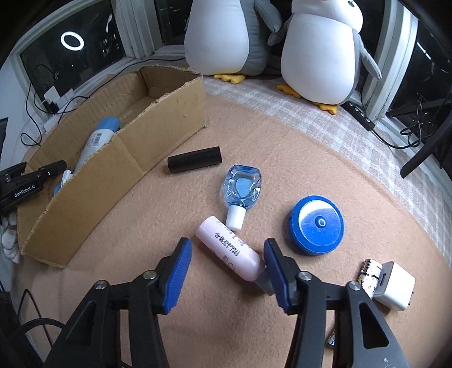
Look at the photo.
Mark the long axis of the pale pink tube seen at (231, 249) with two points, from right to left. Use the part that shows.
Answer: (259, 276) and (203, 222)
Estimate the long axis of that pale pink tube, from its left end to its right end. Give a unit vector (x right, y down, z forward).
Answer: [0.71, 0.61, -0.35]
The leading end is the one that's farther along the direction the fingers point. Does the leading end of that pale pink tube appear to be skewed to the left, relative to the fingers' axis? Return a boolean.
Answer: True
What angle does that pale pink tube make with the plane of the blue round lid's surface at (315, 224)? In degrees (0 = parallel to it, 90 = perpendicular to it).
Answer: 4°.
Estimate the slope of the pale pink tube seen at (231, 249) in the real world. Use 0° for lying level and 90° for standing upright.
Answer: 3°.
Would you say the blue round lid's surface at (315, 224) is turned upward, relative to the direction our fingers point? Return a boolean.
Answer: True
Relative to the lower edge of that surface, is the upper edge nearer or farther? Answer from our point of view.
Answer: Farther.
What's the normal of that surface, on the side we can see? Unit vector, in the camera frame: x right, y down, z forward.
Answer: [-0.06, -0.52, -0.85]
